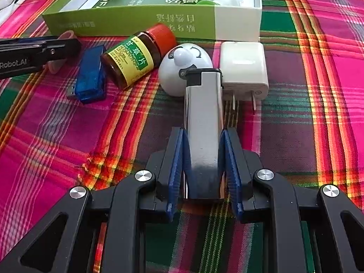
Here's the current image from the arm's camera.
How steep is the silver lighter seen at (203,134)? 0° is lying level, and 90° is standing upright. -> 14 deg
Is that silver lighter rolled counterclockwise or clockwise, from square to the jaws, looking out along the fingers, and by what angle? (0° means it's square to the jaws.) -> 0 deg
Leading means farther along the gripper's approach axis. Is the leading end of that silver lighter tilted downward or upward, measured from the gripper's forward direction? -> upward
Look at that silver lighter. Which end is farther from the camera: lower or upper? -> the upper end
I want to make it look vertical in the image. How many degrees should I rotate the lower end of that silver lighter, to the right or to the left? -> turn it 1 deg to the left
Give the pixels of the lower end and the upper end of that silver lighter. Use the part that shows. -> (204,200) and (203,68)
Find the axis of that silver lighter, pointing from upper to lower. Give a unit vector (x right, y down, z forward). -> x=-0.02, y=0.98, z=-0.20
